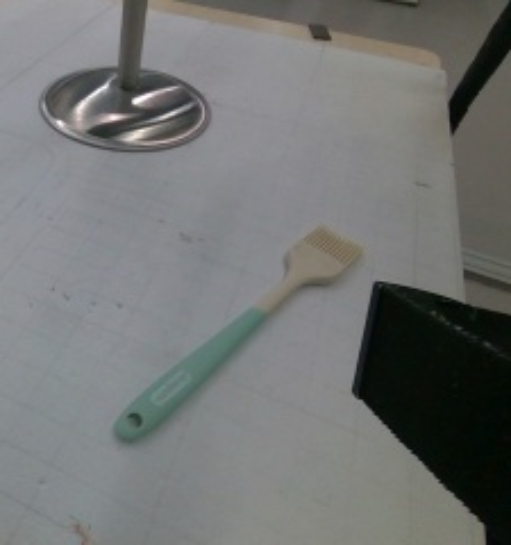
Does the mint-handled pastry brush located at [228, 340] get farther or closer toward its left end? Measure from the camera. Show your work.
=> Ends: left [118, 439]; right [345, 234]
Axis, right to left (right, down, forward): (-0.53, 0.46, -0.71)
Result: closer
